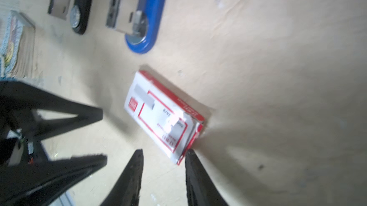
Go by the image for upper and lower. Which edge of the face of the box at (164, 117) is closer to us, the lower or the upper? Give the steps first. Normal (right, down, forward): (-0.43, 0.12, -0.89)
Result: the upper edge
